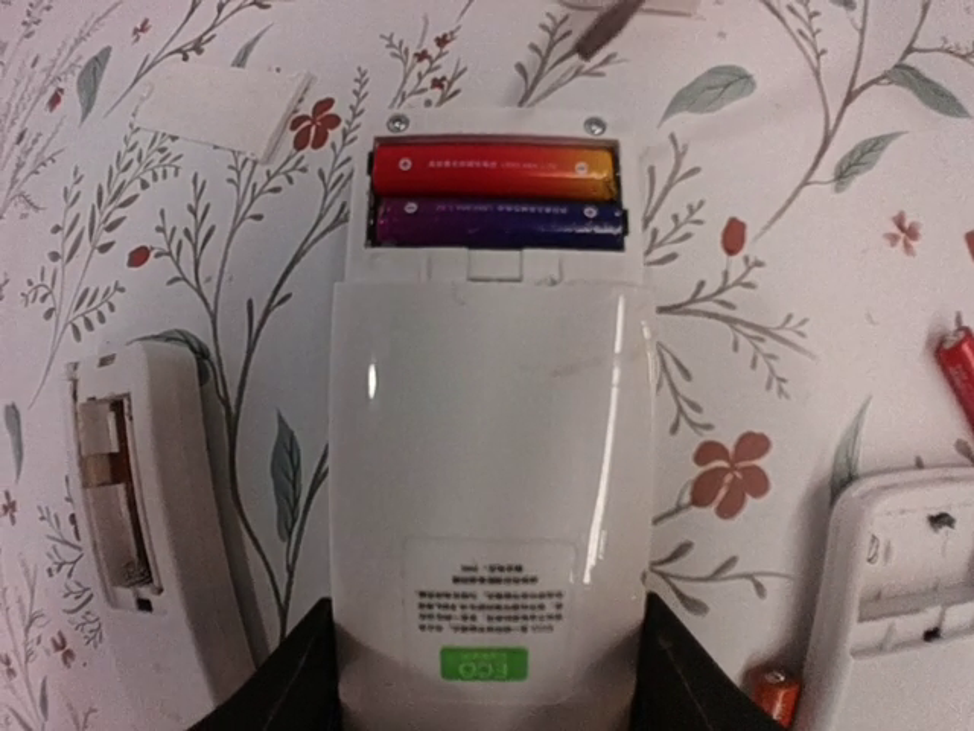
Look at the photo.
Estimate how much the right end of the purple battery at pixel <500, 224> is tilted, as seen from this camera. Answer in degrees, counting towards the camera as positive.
1
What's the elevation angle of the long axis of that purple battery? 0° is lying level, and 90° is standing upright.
8 degrees
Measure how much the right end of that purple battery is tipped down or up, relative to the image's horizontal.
down by 3 degrees
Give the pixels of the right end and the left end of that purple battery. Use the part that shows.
<624, 232> and <375, 221>
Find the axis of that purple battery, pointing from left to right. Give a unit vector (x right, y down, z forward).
[1.00, 0.05, -0.02]
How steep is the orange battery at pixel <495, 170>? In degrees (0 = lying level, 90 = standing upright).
9 degrees
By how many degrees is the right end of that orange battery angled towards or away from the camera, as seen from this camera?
0 degrees
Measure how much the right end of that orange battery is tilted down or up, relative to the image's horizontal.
down by 1 degree
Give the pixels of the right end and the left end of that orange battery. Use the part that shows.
<617, 176> and <372, 171>
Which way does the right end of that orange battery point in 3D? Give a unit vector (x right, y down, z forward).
[1.00, 0.02, 0.00]
